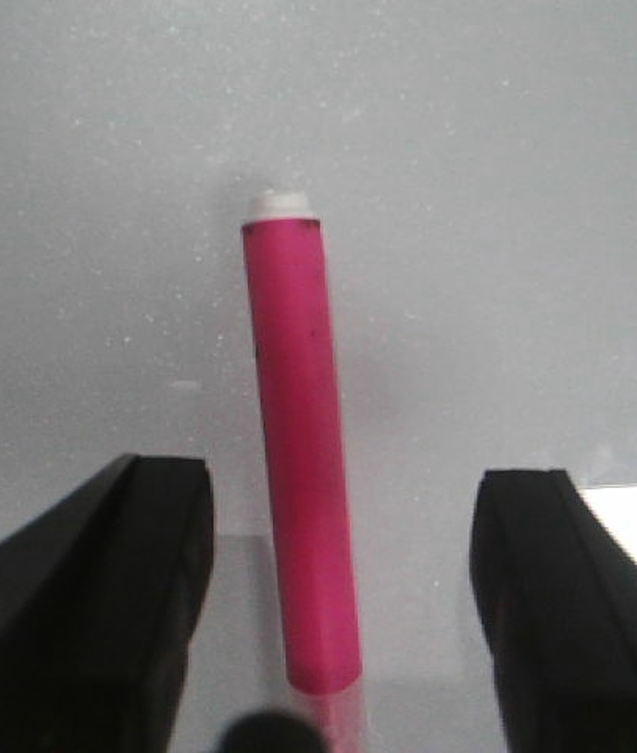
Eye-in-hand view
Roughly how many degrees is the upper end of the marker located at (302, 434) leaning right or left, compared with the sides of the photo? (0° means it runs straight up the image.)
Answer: 6 degrees left
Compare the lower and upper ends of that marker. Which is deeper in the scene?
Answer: lower
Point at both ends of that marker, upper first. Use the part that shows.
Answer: (277, 192) and (328, 696)
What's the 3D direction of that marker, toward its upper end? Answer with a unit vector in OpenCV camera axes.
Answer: (-0.10, -0.99, -0.10)
